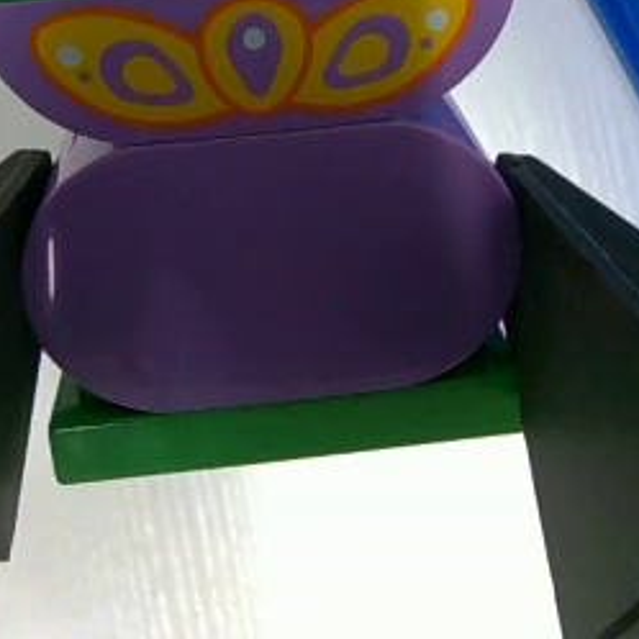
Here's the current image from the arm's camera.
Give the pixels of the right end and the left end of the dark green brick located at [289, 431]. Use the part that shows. [520, 405] and [53, 457]
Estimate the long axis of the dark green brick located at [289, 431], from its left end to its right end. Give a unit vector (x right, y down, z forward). (0.99, -0.11, 0.01)
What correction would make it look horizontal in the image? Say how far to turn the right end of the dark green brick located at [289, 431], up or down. turn it down by 6 degrees
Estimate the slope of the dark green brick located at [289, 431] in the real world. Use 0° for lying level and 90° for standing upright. 0 degrees
